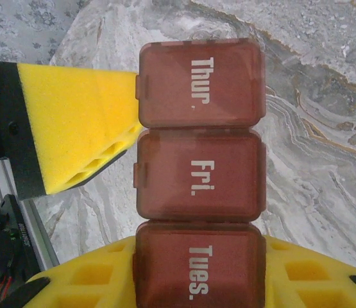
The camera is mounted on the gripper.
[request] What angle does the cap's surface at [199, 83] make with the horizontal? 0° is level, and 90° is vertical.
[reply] 29 degrees
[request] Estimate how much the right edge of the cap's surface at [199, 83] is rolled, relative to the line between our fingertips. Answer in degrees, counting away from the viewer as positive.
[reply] -7
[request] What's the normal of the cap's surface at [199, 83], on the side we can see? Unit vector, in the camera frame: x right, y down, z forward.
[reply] x=-0.19, y=-0.06, z=-0.98
